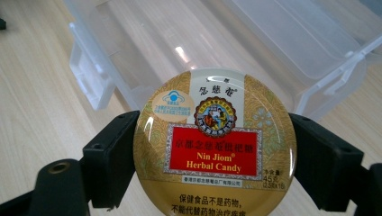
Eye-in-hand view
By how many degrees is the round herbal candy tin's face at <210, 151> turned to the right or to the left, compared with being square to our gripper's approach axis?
4 degrees left

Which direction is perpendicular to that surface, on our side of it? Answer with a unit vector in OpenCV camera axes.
x=-0.06, y=-0.18, z=-0.98

